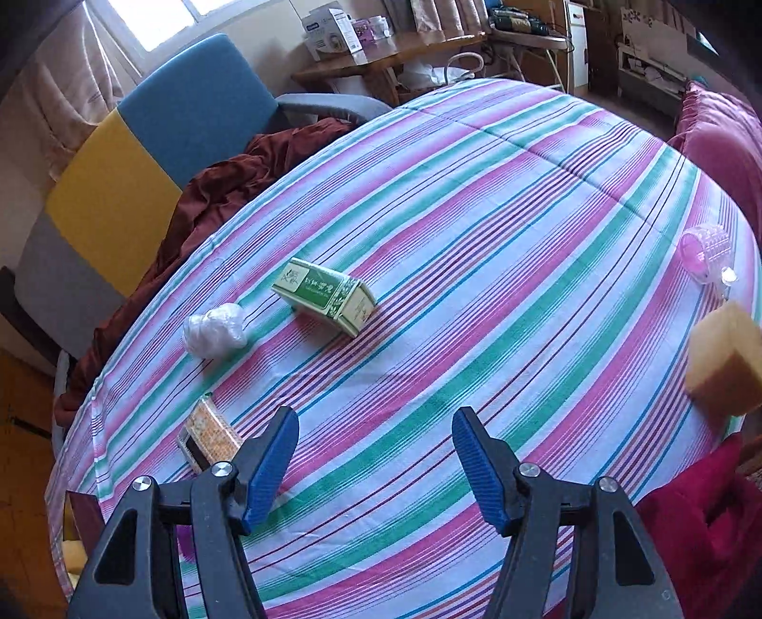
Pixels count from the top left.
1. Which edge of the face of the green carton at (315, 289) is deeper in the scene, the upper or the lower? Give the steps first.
Normal (right, down, forward): (-0.31, -0.46, -0.83)
Result: Upper
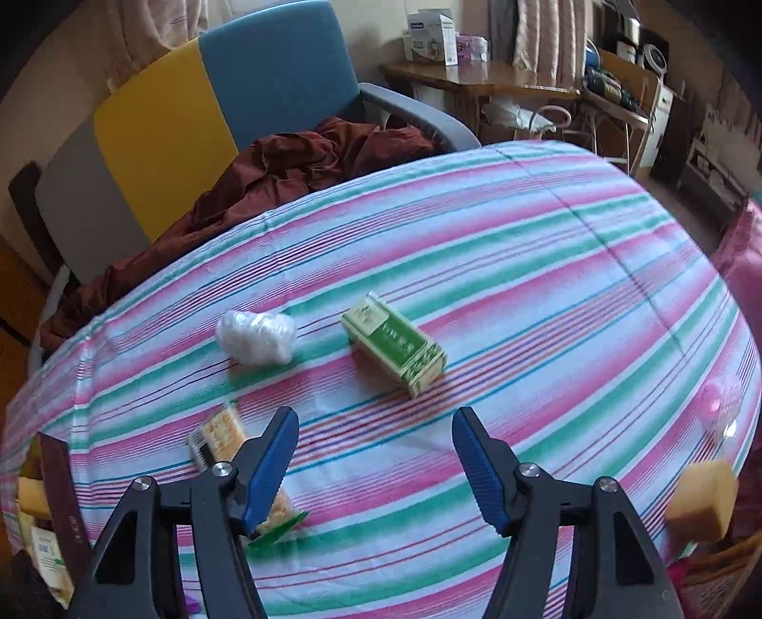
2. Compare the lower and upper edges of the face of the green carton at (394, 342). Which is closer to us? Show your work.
Normal (right, down, forward): (-0.16, -0.53, -0.83)
Result: Lower
